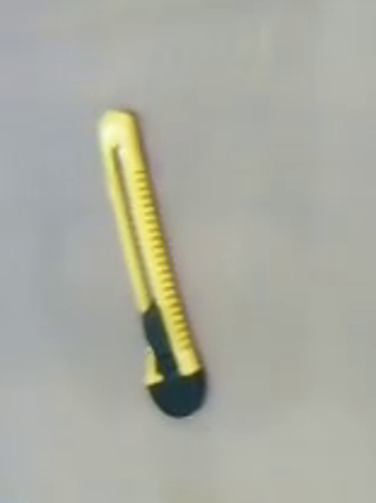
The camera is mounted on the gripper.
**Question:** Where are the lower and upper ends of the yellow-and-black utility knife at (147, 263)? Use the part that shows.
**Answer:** (191, 413) and (114, 110)

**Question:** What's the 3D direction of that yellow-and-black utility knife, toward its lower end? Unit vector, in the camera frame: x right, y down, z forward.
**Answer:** (0.27, 0.96, -0.07)

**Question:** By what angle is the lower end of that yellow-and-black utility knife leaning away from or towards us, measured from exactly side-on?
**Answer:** towards by 4°

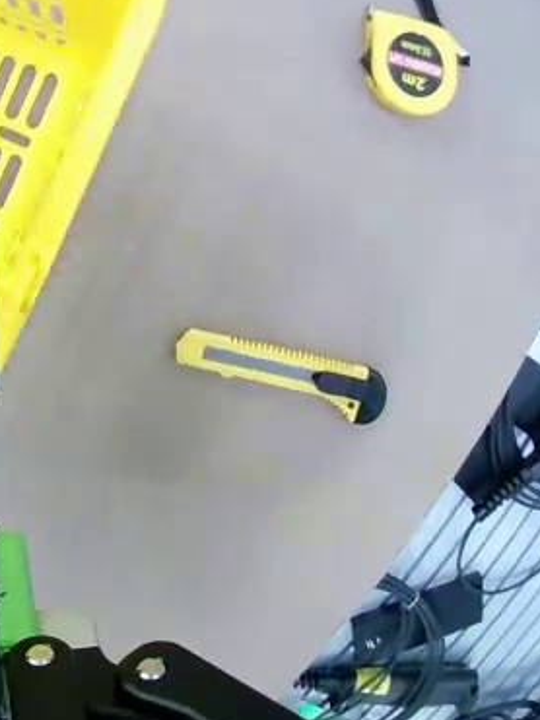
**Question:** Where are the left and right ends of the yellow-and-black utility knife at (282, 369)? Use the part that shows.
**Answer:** (177, 343) and (387, 397)

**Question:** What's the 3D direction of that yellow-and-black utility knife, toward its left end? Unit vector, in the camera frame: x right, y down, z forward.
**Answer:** (-0.95, -0.23, -0.21)

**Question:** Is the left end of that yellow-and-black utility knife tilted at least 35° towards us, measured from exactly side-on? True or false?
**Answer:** false

